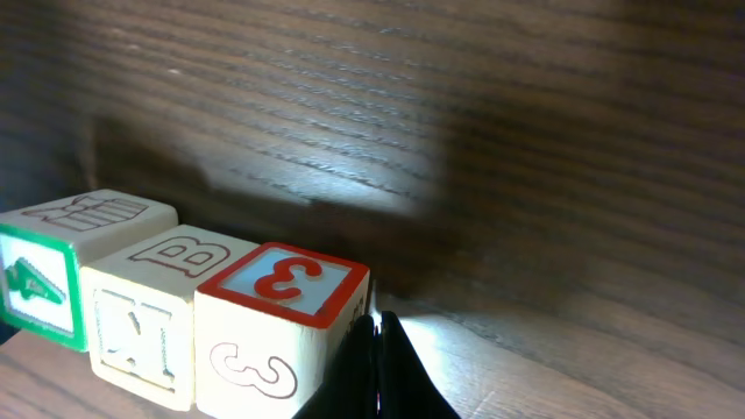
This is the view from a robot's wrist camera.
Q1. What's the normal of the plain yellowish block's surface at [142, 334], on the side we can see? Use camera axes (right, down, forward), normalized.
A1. (-0.31, 0.21, -0.93)

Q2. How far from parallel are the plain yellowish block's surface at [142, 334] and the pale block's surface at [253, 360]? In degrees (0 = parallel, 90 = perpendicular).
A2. 2°.

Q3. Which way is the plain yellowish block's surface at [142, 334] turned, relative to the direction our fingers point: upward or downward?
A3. Up.

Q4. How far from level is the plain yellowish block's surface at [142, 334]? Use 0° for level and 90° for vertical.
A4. 5°.

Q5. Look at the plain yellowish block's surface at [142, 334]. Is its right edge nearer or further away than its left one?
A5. Nearer.

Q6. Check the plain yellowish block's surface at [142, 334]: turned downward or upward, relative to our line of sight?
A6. Down.

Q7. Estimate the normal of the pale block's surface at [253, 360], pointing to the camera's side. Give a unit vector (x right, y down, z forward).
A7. (-0.28, 0.21, -0.94)

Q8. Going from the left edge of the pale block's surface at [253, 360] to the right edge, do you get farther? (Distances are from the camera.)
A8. No.

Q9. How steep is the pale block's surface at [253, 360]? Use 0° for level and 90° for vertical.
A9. 3°.

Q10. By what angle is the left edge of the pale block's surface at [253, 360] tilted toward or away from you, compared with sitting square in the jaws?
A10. 16° away.

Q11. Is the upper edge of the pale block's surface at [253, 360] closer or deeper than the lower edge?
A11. Closer.

